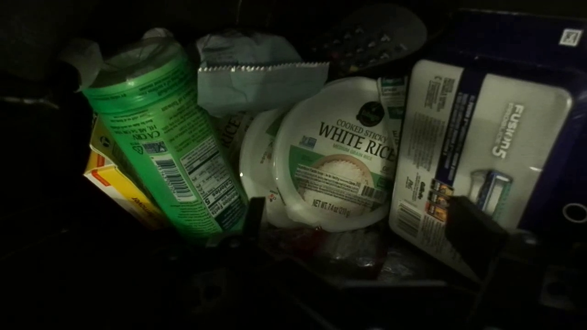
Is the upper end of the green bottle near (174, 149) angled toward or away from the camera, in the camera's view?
toward
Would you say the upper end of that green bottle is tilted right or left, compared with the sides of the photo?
left
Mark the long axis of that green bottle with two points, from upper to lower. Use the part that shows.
(120, 47) and (221, 239)
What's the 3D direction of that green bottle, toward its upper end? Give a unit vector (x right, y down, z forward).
(-0.24, -0.80, -0.55)
